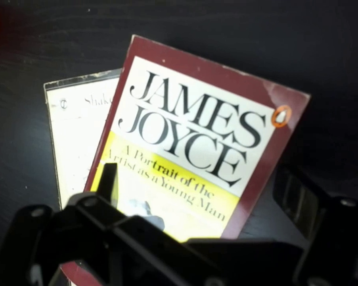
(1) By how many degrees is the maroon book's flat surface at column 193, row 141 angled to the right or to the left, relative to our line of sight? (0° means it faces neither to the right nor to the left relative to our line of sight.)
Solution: Left by 20°.
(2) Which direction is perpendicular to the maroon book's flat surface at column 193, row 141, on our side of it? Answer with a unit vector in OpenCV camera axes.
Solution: x=-0.38, y=0.13, z=-0.92
